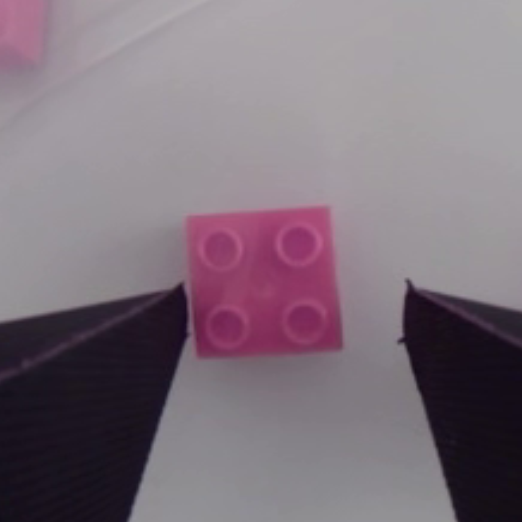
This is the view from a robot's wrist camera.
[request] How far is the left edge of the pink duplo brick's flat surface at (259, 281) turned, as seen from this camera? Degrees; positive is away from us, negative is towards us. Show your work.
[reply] Normal (right, down, forward): x=-0.05, y=0.03, z=-1.00
Result: 3
